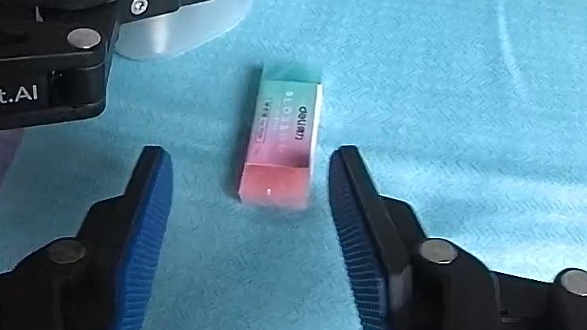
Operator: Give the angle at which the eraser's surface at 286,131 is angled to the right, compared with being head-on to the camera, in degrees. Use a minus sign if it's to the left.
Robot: -5
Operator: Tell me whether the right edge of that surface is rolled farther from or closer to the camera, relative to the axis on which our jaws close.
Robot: Closer.
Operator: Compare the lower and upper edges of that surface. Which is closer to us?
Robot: Lower.
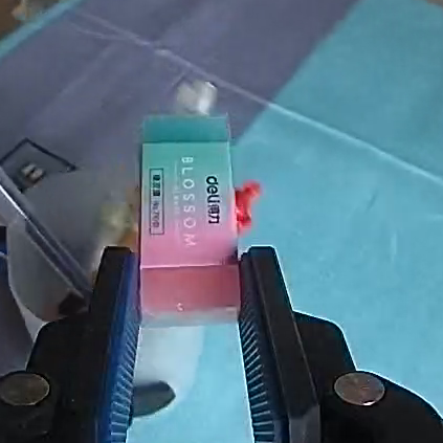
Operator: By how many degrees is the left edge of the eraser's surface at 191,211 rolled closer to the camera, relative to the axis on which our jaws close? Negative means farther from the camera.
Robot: -3
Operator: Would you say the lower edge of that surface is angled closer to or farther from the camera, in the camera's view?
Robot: Closer.
